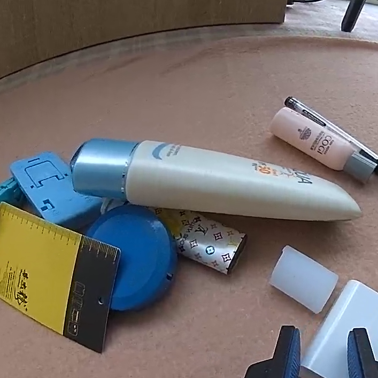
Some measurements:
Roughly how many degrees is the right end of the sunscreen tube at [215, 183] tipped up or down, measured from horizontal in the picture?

9 degrees down

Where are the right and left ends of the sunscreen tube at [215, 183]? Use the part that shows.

[361, 210] and [70, 163]

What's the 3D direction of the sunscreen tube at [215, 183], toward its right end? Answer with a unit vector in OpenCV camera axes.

x=0.98, y=0.16, z=-0.07

